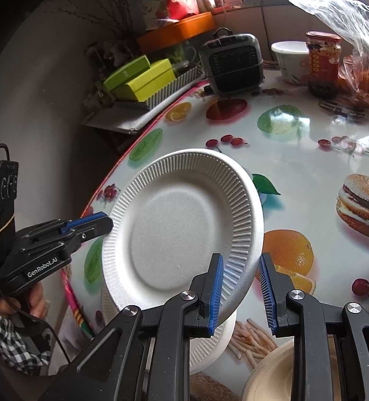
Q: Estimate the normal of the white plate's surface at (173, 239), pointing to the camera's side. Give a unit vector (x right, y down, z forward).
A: (-0.51, -0.41, -0.75)
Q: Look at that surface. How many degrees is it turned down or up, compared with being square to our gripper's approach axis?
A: 38° up
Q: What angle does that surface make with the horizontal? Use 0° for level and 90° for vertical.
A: 7°
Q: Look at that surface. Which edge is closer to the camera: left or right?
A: the right edge
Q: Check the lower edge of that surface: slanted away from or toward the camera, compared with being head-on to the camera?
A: toward the camera
